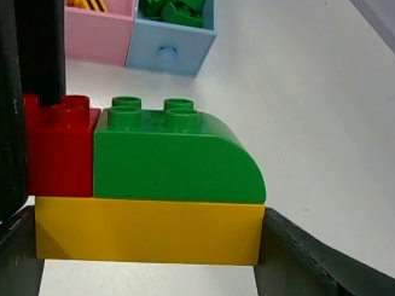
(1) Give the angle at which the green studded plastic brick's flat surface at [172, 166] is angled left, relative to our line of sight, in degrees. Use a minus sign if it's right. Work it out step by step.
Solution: Normal (right, down, forward): x=0.10, y=0.28, z=-0.96
Result: -3
